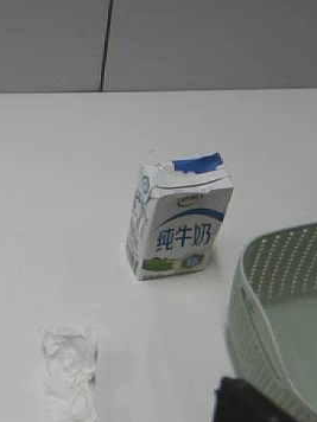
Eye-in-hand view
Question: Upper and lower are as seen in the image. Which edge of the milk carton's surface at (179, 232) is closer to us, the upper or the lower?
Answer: The upper edge.

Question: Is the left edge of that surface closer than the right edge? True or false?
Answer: True.

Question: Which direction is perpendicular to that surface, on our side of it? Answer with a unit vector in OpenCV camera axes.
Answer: [0.35, 0.61, -0.71]

